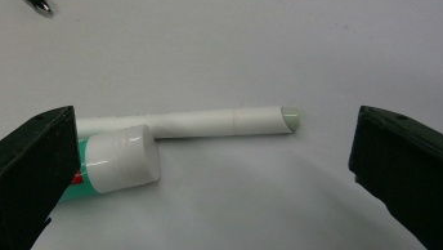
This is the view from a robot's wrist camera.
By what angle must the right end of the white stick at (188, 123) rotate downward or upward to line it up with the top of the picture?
Turn it 1 degree down
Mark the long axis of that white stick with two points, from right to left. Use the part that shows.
(299, 122) and (76, 124)
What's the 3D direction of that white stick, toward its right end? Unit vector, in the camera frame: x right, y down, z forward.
x=1.00, y=-0.02, z=-0.06
